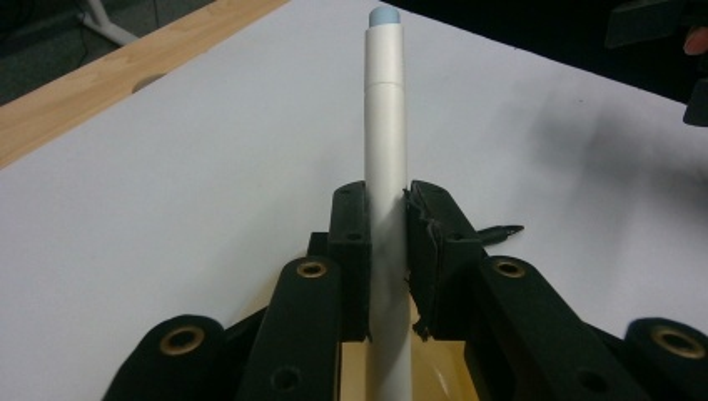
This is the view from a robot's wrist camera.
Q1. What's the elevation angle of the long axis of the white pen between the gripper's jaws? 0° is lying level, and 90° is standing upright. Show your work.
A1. Ends: upper (382,7); lower (392,400)
Axis, lower to upper (right, down, forward): x=-0.03, y=-1.00, z=0.00
Up: x=0.08, y=-0.61, z=-0.79
Result: 37 degrees.

